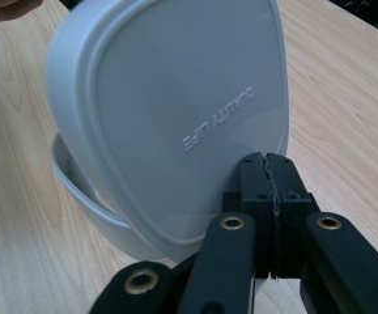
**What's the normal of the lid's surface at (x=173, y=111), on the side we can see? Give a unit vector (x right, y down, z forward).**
(0.64, 0.23, -0.73)

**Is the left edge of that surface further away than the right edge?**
no

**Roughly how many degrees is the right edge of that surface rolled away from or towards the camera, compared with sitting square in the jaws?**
away from the camera by 49°

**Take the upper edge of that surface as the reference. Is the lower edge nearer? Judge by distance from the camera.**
no

